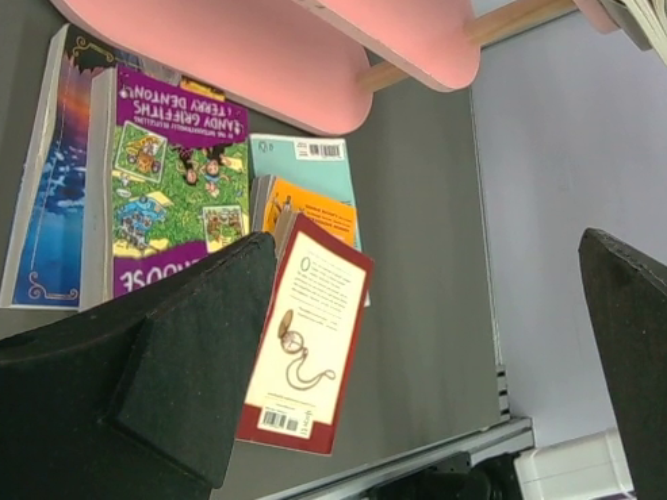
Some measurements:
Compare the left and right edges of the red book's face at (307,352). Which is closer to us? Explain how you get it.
Normal (right, down, forward): x=0.71, y=-0.05, z=-0.70
Result: the left edge
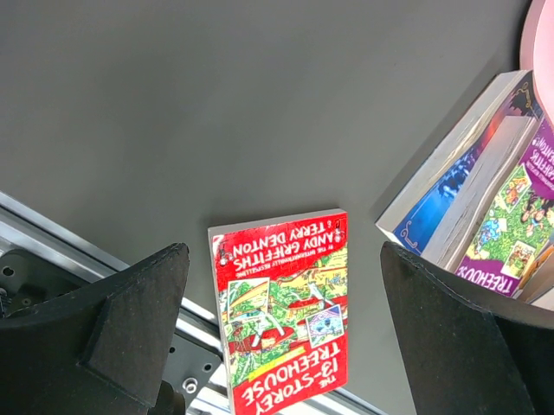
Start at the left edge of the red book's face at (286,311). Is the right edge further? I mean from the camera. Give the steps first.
Normal (right, down, forward): x=0.37, y=0.22, z=-0.90
Result: yes
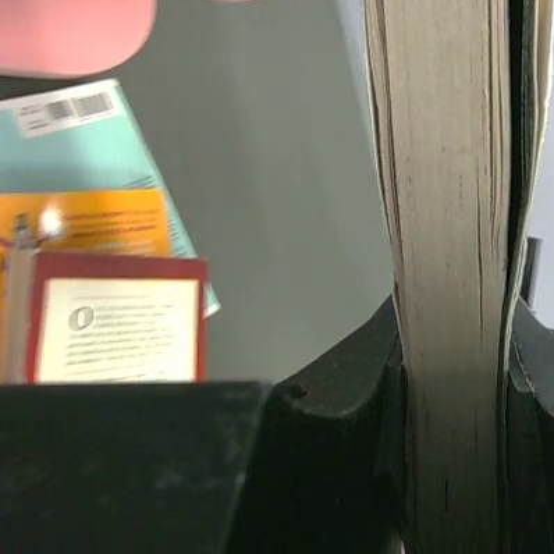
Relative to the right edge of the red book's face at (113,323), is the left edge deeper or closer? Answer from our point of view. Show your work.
Normal (right, down, forward): x=0.75, y=-0.01, z=-0.66
Result: closer
